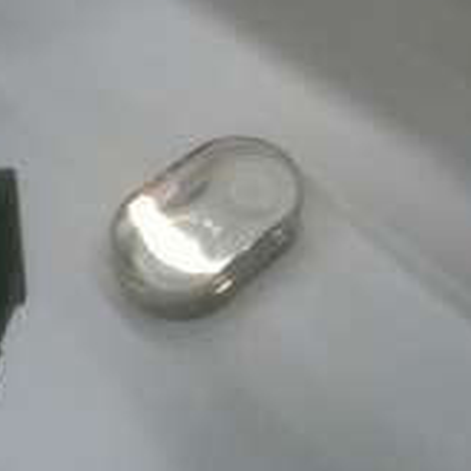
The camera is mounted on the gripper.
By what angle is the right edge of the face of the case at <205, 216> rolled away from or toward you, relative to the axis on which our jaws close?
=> Toward by 4°
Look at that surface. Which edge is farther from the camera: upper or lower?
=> Upper
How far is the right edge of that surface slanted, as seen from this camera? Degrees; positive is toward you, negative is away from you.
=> 4
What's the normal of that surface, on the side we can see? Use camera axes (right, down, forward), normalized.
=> x=-0.02, y=-0.50, z=-0.86
